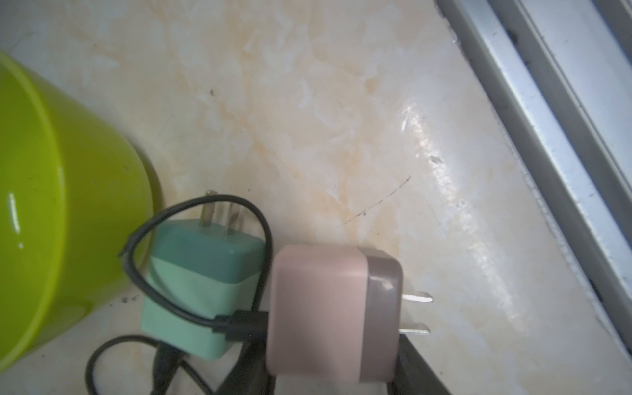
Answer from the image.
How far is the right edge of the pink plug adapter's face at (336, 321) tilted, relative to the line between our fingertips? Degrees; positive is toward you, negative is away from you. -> 1
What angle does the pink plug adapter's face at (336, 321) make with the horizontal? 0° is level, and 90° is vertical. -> 7°
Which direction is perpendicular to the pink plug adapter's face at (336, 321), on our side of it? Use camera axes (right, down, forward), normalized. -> [-0.05, -0.05, -1.00]
